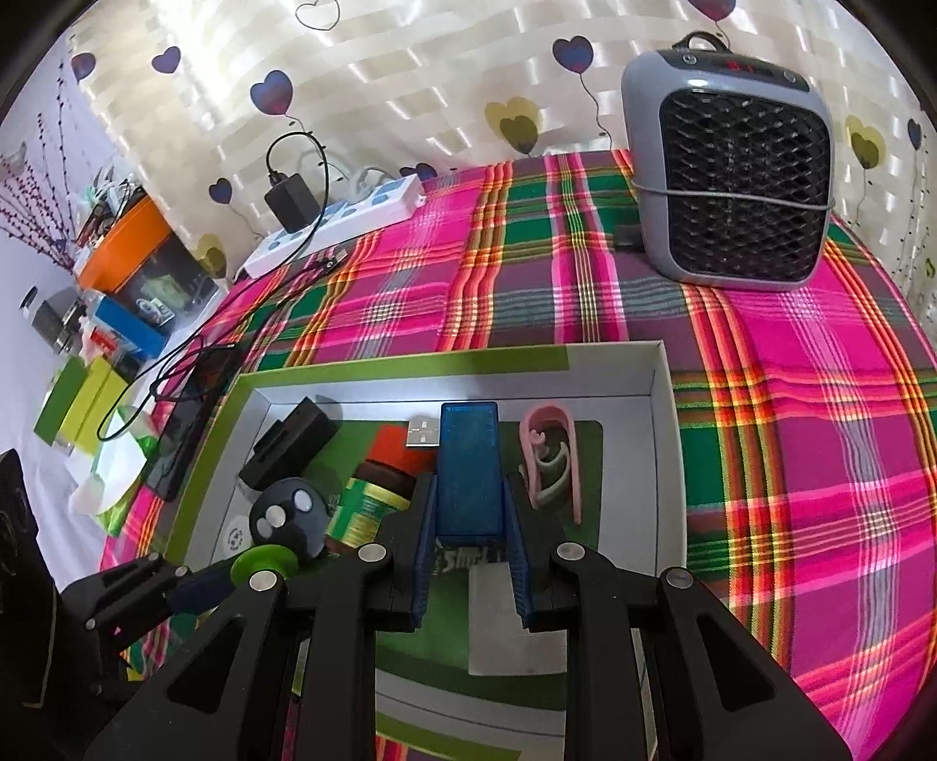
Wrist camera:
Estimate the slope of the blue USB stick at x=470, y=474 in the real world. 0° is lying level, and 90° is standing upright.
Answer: 5 degrees
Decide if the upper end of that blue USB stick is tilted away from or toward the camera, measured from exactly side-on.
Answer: away from the camera
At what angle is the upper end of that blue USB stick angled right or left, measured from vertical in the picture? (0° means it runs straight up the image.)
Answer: right by 1 degree
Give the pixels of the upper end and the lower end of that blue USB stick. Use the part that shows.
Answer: x=471, y=401 and x=469, y=546
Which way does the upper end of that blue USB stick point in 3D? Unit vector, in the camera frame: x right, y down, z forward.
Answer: x=0.02, y=-0.84, z=0.54
